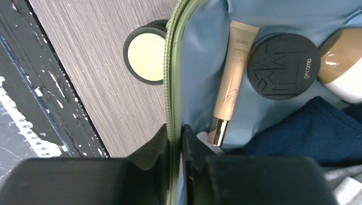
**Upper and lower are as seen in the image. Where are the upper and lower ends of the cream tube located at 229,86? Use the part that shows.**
245,22 and 214,145

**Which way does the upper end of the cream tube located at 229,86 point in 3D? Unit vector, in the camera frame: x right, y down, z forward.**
[0.21, -0.97, -0.14]

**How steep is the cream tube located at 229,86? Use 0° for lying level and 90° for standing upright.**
15 degrees

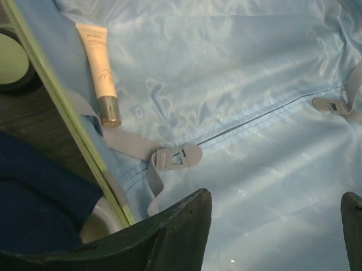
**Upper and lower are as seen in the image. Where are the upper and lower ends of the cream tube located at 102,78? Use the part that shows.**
90,23 and 113,127

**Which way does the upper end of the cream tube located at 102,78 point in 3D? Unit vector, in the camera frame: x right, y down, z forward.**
[-0.23, -0.89, 0.39]

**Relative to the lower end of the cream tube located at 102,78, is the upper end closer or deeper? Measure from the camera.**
deeper

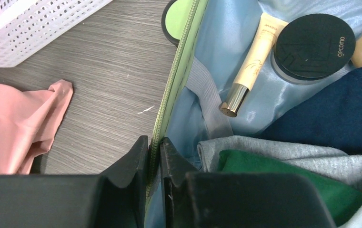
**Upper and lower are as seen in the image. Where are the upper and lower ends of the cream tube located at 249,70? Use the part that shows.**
275,16 and 226,115

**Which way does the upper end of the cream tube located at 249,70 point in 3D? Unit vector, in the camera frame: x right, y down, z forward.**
[0.46, -0.84, 0.28]

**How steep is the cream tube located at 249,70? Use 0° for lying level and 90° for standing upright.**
17 degrees

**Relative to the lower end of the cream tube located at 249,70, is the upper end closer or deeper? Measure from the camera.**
deeper

